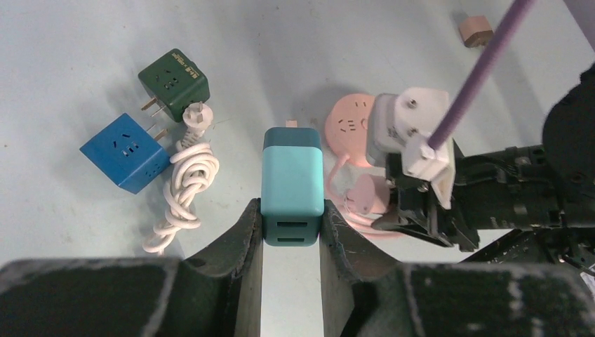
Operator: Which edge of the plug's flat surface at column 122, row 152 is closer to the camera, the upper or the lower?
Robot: the lower edge
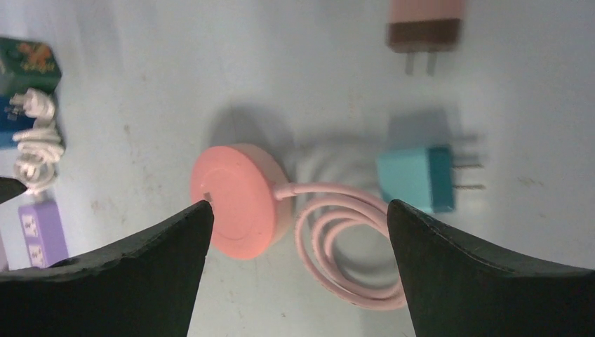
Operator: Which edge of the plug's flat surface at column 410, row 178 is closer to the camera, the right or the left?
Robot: the right edge
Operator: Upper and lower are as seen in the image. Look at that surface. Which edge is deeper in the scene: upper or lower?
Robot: the lower edge
